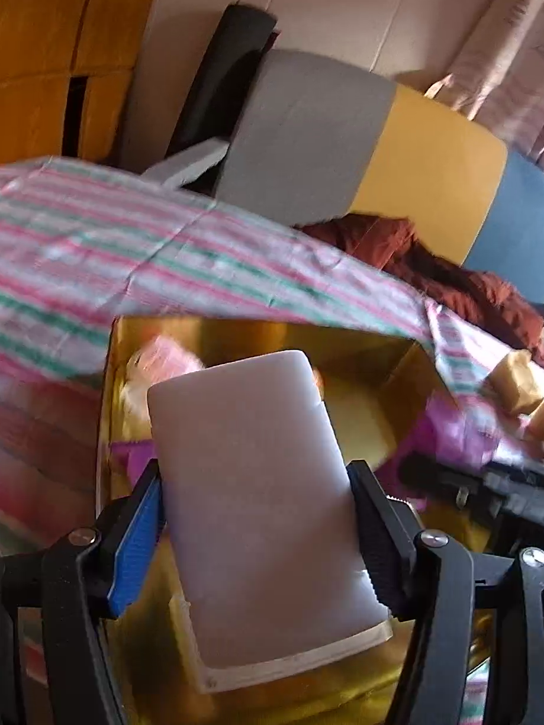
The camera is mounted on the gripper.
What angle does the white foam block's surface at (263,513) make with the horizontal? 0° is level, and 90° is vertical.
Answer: 24°
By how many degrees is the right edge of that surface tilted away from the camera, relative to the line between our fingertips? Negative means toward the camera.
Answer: -2
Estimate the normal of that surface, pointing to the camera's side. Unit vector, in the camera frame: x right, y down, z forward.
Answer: x=0.01, y=-0.46, z=-0.89
